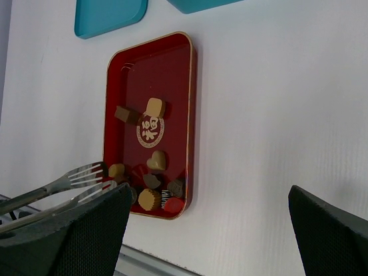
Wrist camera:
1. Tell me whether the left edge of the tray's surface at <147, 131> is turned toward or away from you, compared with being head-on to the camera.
away
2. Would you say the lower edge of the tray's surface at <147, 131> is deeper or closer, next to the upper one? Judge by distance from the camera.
closer
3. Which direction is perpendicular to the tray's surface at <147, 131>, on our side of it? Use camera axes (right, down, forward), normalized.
(-0.63, -0.12, -0.77)
